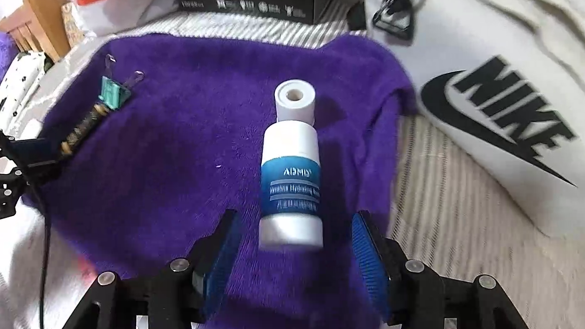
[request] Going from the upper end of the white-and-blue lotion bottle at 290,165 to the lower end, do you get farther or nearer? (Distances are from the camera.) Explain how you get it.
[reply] Ends: lower 285,251; upper 296,79
Axis, upper to lower (right, down, forward): (-0.05, 0.84, -0.54)
Result: Nearer
